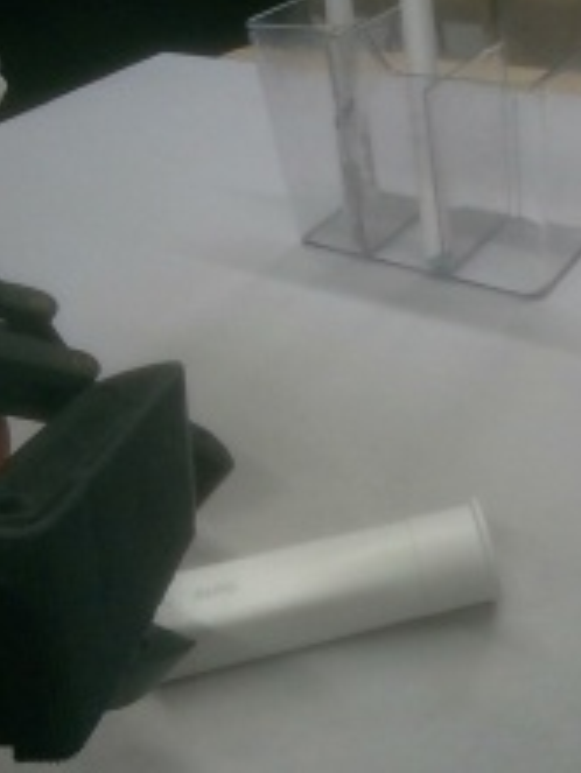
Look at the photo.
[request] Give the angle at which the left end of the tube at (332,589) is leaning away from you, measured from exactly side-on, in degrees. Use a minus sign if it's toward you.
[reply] 7
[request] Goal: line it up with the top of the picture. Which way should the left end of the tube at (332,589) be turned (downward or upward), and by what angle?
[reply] Turn it 13° up
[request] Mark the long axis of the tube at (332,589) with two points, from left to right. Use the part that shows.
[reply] (159,627) and (495,552)
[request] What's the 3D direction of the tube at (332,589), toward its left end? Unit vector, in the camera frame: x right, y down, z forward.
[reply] x=-0.97, y=0.21, z=0.12
